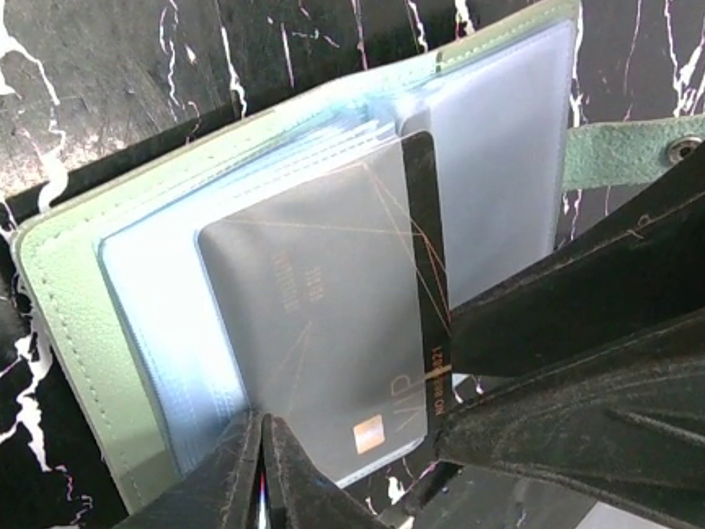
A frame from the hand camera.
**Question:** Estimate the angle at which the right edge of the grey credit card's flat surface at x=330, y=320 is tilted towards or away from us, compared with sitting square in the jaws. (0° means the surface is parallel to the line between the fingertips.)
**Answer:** Away from us by 24°

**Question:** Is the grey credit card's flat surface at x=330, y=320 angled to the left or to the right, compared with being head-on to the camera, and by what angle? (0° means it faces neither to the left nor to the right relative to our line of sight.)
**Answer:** To the right by 32°

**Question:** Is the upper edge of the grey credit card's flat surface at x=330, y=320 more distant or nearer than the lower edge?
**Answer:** Nearer

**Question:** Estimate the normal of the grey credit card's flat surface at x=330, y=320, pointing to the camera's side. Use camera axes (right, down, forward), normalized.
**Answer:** [0.51, 0.33, -0.79]

